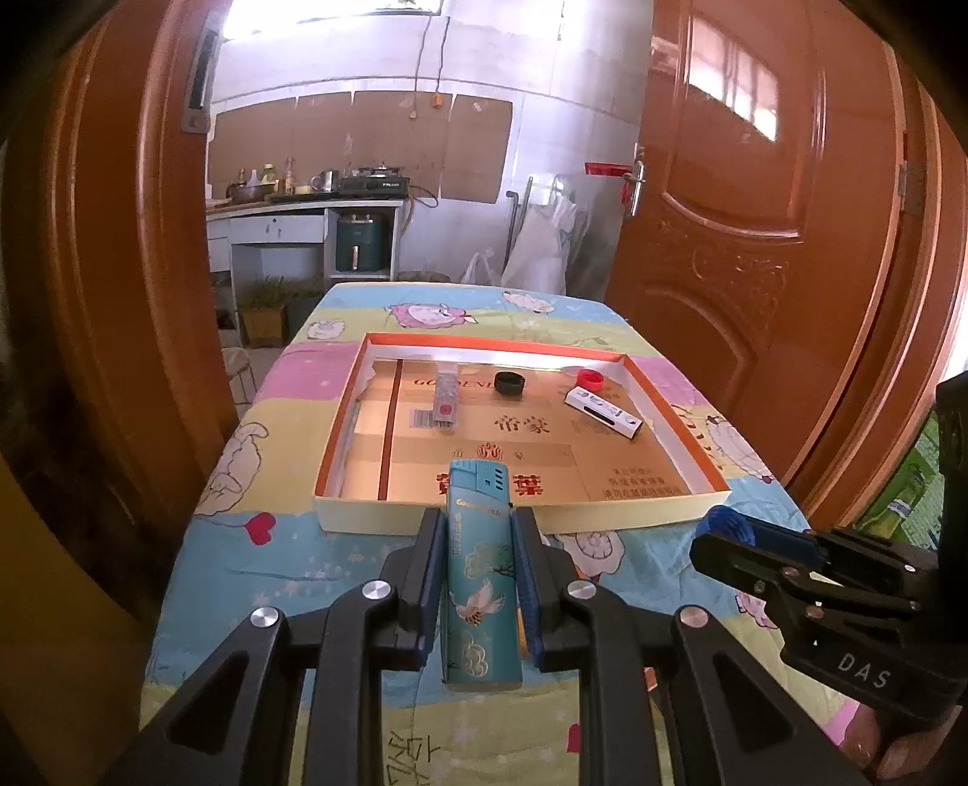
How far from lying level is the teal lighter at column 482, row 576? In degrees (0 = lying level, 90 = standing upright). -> 13 degrees
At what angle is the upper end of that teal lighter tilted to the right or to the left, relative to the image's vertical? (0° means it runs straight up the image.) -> to the left by 1 degree
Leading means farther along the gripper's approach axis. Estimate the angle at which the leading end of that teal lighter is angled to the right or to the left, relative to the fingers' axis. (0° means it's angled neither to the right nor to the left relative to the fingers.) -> 0 degrees
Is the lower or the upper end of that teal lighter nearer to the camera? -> the lower end
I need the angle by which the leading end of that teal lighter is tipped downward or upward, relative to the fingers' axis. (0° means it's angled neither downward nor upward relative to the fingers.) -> upward by 35 degrees
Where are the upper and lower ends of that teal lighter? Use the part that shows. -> column 480, row 458 and column 483, row 691
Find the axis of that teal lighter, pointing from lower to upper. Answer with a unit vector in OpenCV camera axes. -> [-0.02, -0.72, 0.70]
